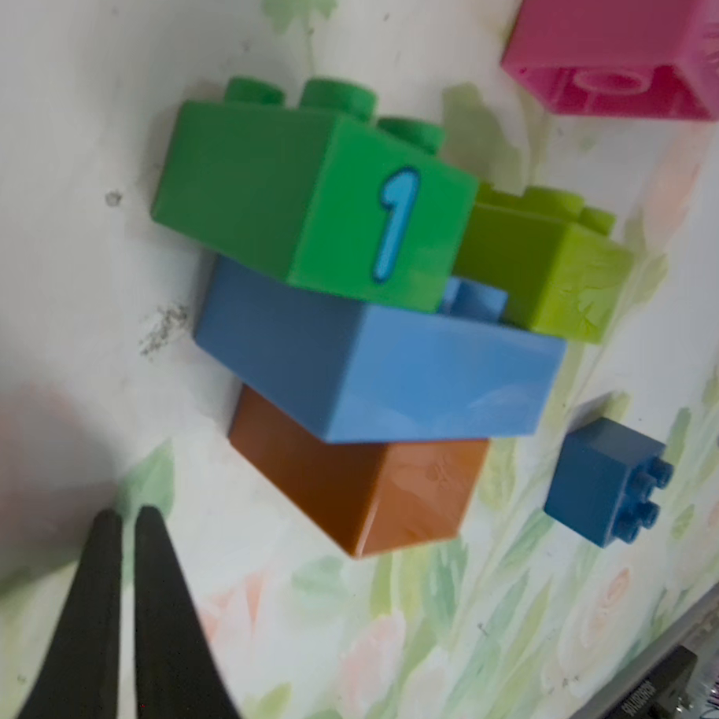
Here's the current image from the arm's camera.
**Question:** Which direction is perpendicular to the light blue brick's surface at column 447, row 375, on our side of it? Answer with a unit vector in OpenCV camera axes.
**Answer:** x=0.74, y=0.38, z=-0.55

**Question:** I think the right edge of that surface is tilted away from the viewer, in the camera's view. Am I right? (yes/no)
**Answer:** Yes

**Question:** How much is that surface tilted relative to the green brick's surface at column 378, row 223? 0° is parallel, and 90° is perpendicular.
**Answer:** 2 deg

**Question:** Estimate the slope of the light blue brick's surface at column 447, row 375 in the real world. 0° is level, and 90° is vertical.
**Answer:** 1 deg

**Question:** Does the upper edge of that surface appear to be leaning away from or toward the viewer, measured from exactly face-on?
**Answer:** Toward

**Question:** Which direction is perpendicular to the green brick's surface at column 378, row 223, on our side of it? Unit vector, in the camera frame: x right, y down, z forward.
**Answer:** x=0.71, y=0.39, z=-0.58

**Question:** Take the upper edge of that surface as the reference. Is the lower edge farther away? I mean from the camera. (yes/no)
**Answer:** Yes

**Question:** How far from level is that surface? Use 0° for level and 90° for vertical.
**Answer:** 3 deg

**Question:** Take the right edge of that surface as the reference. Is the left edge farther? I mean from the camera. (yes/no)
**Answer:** No

